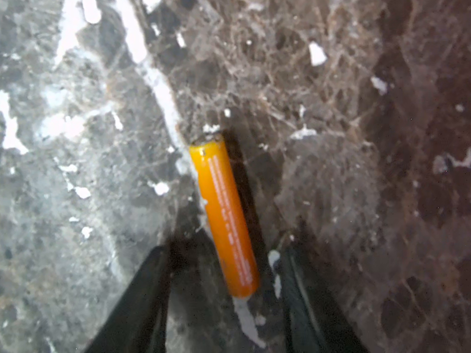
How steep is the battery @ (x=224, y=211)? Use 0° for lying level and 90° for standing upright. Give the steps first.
Ends: upper (x=206, y=136); lower (x=246, y=297)
Axis, lower to upper (right, down, forward): x=-0.23, y=-0.89, z=-0.39
Up: x=0.01, y=0.37, z=-0.93
Result: 2°.
